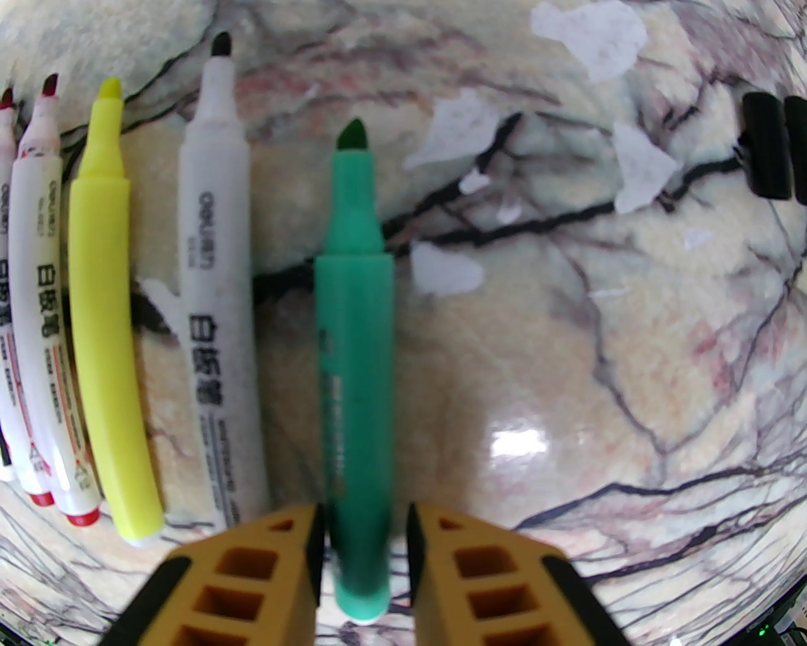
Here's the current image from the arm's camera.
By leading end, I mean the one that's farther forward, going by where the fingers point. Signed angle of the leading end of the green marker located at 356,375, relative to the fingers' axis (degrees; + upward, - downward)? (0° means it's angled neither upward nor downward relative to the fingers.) 71
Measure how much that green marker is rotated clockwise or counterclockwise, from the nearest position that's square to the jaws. 2 degrees CCW
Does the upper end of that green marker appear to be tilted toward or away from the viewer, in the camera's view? toward
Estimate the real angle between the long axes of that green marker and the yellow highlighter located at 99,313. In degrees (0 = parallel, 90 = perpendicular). 3 degrees
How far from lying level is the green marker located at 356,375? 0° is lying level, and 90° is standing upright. 2 degrees
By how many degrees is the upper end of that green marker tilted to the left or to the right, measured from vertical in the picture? 2 degrees left
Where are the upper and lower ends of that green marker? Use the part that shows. 351,119 and 365,623
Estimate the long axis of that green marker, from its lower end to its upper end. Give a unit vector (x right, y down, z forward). (-0.01, -0.98, -0.18)
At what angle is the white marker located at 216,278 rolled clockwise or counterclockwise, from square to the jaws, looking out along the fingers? 2 degrees CCW
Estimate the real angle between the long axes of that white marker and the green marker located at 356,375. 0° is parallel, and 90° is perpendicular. 0 degrees
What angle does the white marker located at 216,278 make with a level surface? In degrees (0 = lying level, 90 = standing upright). 2 degrees
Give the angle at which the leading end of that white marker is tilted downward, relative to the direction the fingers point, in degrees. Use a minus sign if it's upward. -71
